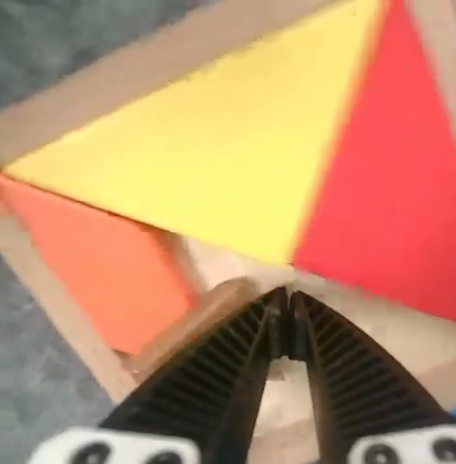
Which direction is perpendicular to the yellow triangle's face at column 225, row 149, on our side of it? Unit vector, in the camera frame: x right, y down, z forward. (-0.13, 0.31, -0.94)
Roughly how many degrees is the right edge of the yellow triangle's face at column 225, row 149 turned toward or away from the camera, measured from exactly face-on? Toward by 8 degrees.
